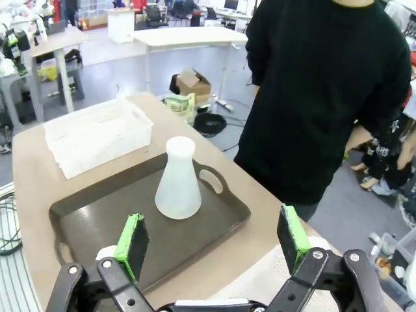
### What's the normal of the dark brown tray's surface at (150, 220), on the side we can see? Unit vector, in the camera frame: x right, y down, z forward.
[0.11, -0.75, -0.66]

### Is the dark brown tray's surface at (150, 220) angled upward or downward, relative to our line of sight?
Up.

